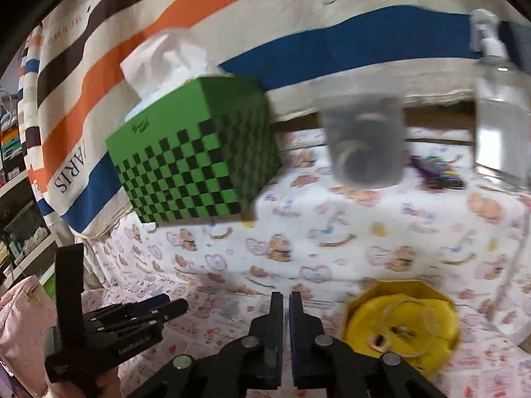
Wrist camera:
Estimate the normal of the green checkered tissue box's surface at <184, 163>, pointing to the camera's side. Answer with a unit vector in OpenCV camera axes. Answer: (-0.33, 0.47, -0.82)
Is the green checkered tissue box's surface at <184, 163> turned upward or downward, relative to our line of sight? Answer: Down.
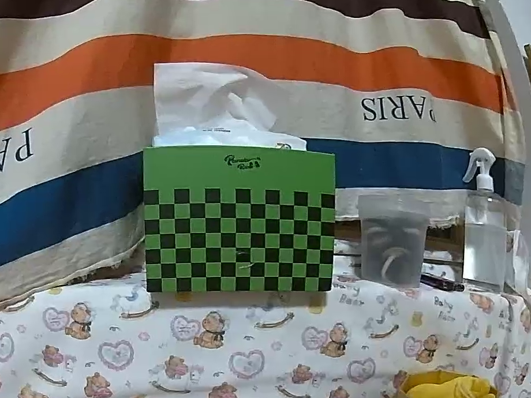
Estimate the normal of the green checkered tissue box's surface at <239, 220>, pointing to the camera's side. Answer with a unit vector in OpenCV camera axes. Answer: (0.22, -0.05, -0.97)
